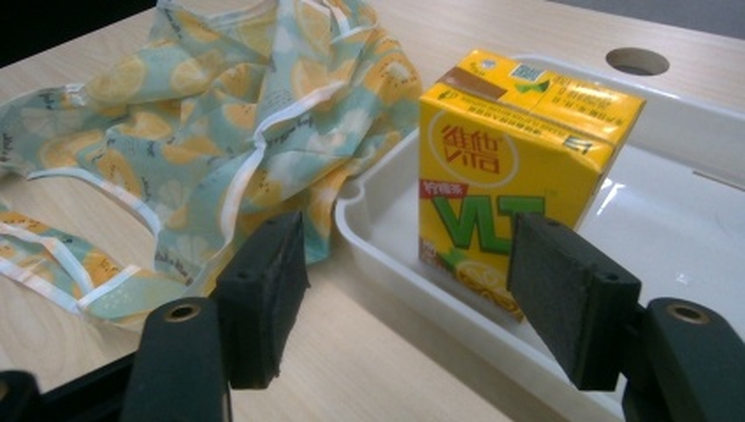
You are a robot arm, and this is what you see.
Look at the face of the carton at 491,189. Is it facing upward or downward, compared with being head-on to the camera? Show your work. Normal (right, down, forward): [-0.61, 0.63, -0.48]
Result: down
